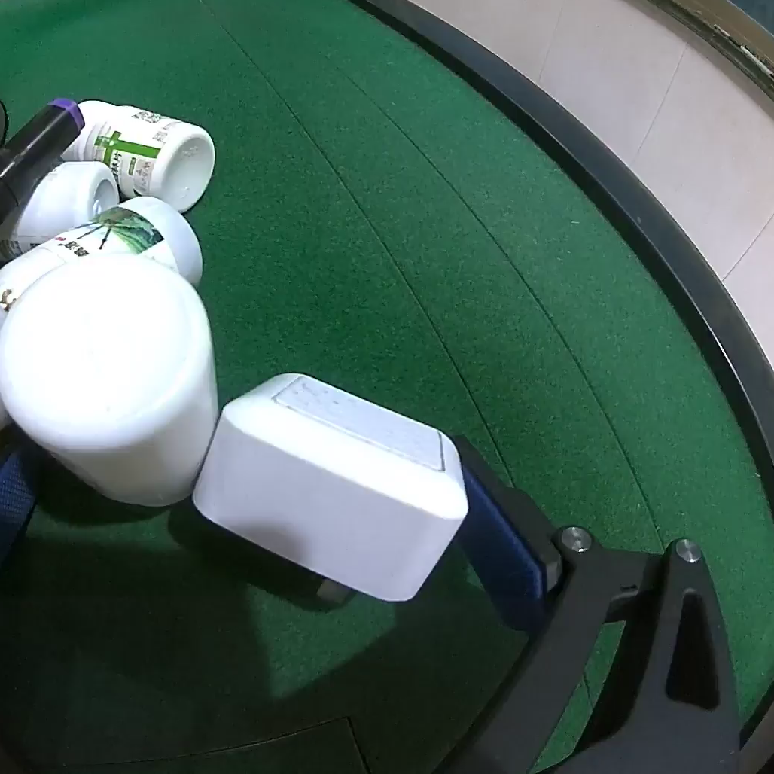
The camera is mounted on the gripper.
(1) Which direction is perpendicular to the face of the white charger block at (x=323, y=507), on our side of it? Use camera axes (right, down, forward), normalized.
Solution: [-0.05, 0.19, -0.98]
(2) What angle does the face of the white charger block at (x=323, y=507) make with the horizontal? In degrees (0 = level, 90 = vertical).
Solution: 42°.
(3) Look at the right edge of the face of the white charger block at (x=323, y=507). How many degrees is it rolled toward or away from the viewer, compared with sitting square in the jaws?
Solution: Toward by 22°.
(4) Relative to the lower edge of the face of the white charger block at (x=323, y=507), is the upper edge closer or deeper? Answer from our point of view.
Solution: Closer.
